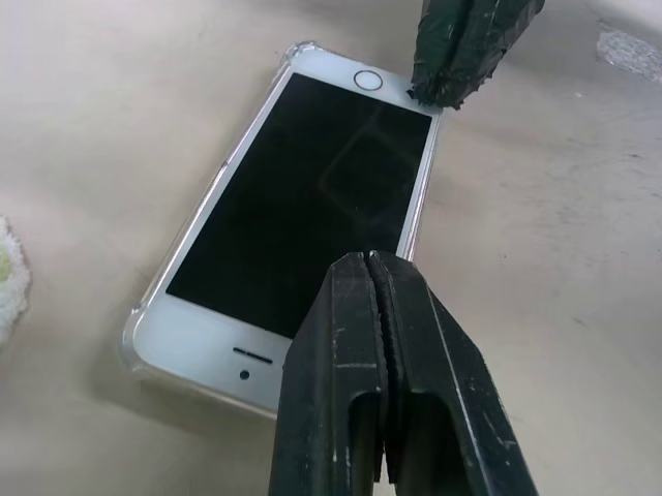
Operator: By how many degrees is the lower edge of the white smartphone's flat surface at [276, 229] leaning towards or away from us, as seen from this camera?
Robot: 33 degrees towards us
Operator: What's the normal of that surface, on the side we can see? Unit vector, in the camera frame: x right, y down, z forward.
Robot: [0.12, -0.51, -0.85]
